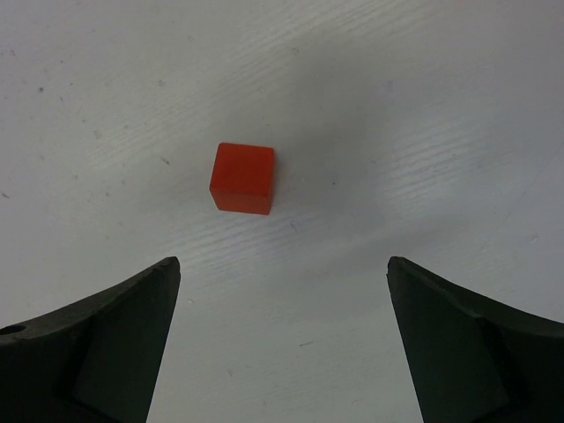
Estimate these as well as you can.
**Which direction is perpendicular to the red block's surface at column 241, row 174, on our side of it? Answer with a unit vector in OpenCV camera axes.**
(-0.02, -0.22, -0.97)

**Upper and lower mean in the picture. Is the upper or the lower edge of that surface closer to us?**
lower

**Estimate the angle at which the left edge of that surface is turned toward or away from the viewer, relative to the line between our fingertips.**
0°

